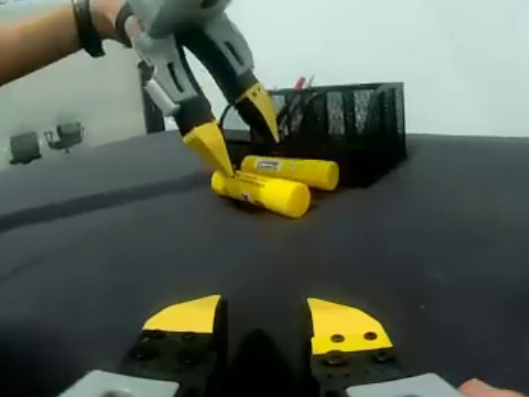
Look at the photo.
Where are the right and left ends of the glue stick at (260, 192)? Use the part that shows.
(309, 202) and (211, 180)
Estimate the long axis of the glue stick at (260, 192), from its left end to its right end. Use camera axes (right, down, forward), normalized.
[0.71, 0.17, -0.69]
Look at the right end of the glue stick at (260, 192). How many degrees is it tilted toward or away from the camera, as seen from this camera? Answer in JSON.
{"direction": "toward", "degrees": 46}
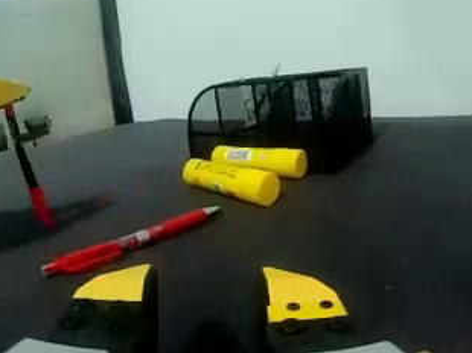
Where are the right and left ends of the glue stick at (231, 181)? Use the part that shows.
(279, 192) and (183, 169)
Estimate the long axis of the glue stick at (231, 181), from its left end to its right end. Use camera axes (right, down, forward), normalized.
[0.70, 0.15, -0.70]
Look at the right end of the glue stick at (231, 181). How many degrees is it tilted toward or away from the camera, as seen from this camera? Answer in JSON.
{"direction": "toward", "degrees": 46}
